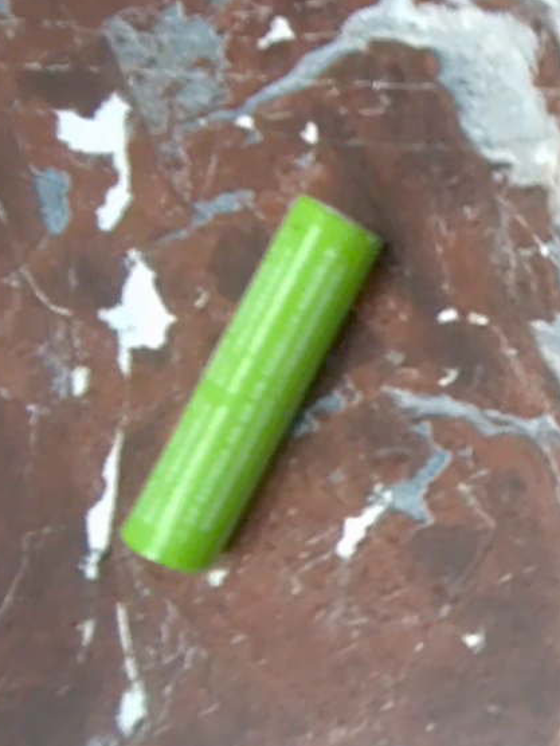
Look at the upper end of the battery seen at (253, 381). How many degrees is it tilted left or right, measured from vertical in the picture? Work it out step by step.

Ends: upper (339, 212); lower (162, 563)
Result: 27 degrees right

